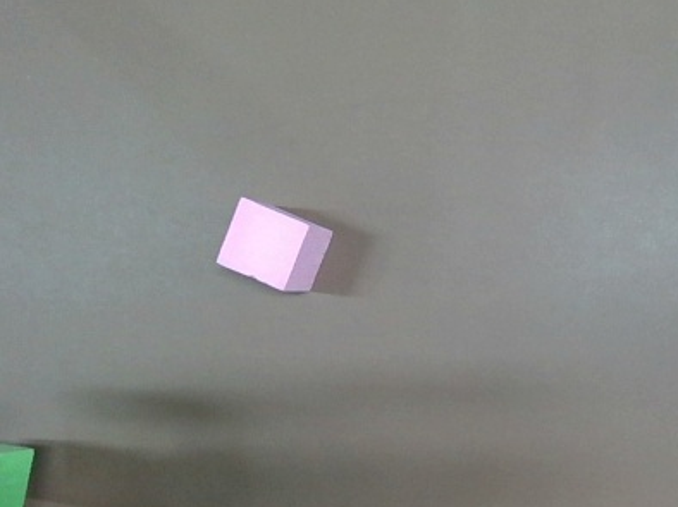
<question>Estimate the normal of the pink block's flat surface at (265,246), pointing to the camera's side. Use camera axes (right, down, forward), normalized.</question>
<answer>x=-0.36, y=-0.04, z=-0.93</answer>
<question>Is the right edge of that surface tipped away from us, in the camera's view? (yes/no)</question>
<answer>no</answer>
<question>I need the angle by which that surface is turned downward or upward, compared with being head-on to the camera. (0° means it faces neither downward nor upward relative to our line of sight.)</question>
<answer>3° up</answer>
